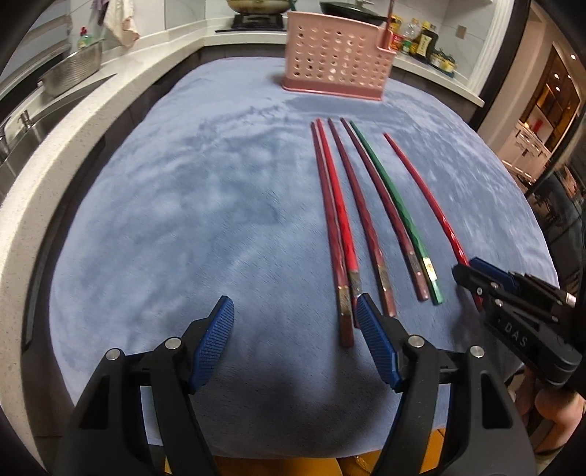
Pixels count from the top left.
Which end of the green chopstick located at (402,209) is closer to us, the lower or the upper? the lower end
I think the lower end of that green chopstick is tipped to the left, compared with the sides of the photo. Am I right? no
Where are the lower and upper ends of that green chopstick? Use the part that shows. (440,303) and (349,120)
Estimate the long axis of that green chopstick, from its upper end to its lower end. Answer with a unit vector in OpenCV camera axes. (0.16, 0.85, -0.51)
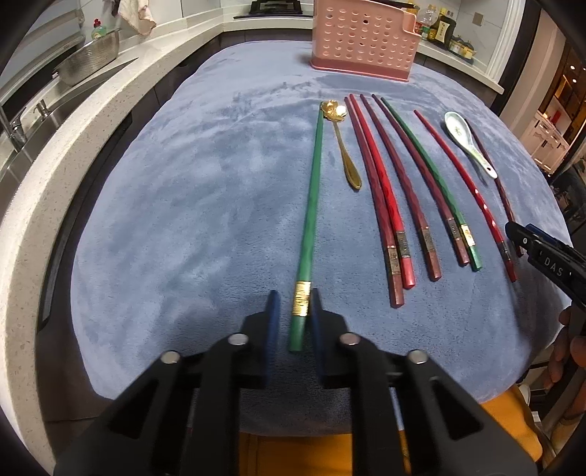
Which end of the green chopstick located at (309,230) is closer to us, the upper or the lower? the lower end
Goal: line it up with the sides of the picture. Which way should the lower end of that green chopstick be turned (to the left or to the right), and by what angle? turn it 6 deg to the right
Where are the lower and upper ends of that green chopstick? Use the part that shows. (294,352) and (321,108)
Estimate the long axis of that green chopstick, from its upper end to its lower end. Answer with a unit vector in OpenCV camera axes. (-0.13, 0.88, -0.46)
